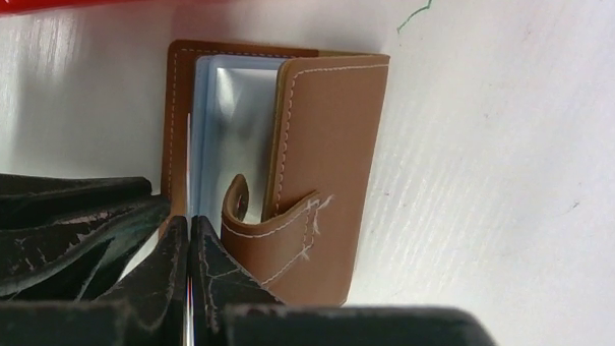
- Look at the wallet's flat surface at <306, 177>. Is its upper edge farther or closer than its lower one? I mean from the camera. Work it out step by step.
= Normal (right, down, forward): x=0.88, y=0.22, z=-0.43
Result: Closer.
